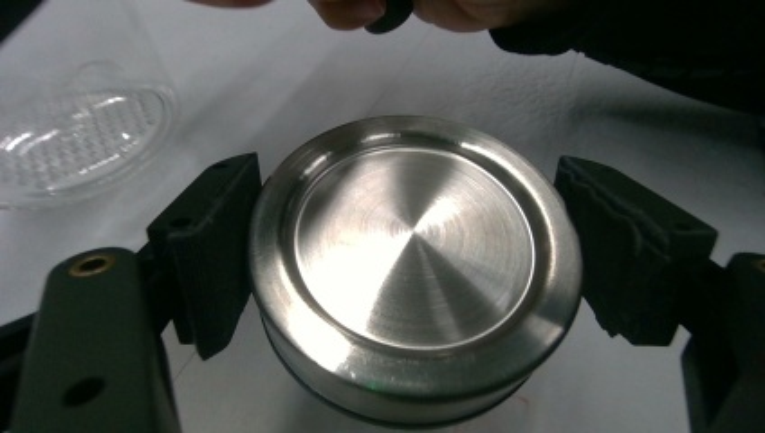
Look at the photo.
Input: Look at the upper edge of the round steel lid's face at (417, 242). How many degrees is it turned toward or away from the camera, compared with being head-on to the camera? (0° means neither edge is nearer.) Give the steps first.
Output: Normal (right, down, forward): (0.02, -0.49, -0.87)
Result: 26 degrees away
